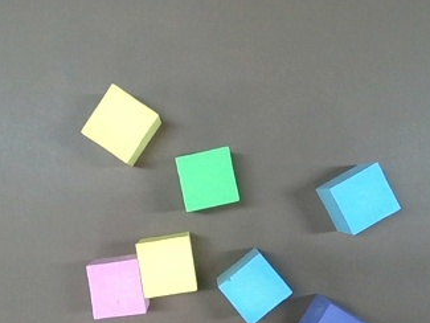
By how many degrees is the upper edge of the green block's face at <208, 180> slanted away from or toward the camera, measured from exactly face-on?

Away from the camera by 1 deg.

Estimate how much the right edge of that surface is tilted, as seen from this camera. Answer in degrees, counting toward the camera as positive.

-2

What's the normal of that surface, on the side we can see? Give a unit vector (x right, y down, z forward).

x=0.05, y=-0.06, z=-1.00

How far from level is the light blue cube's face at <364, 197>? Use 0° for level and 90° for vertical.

1 deg.

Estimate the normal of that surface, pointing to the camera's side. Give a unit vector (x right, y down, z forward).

x=0.04, y=-0.05, z=-1.00

